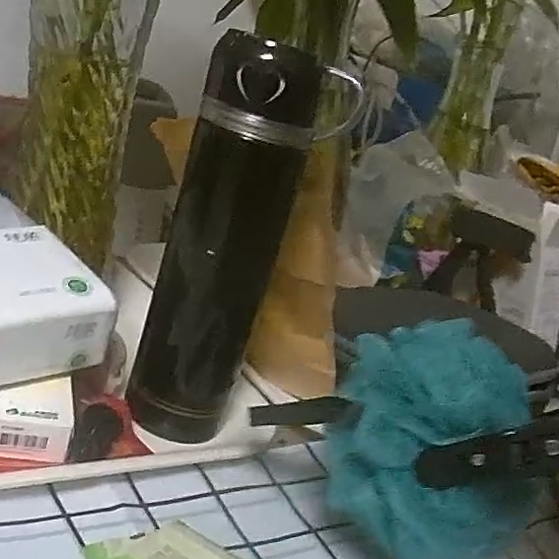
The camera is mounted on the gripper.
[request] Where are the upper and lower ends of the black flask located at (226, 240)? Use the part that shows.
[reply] (277, 40) and (163, 440)
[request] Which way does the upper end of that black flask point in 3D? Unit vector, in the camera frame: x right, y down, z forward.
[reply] [0.33, -0.89, -0.31]
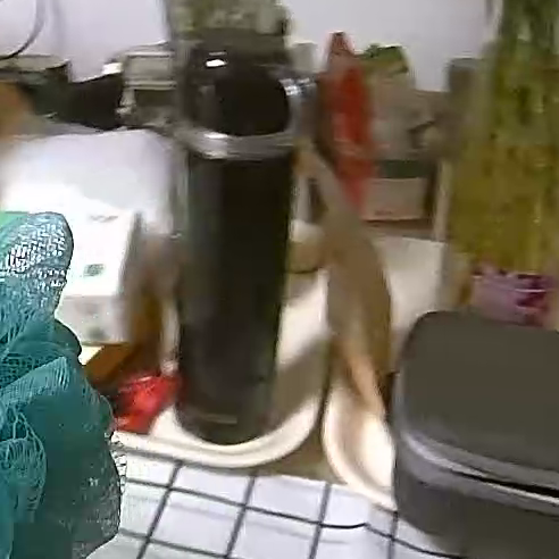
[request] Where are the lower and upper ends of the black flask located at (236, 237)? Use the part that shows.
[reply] (216, 443) and (240, 31)
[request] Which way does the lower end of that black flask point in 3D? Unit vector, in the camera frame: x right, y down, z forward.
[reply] [-0.10, 0.84, 0.53]
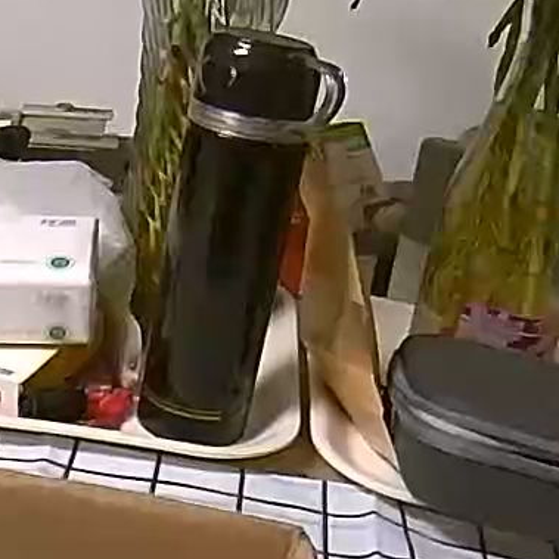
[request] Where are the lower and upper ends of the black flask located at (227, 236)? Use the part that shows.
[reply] (186, 442) and (269, 33)
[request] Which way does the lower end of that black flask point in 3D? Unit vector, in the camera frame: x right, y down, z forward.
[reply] [-0.21, 0.91, 0.35]
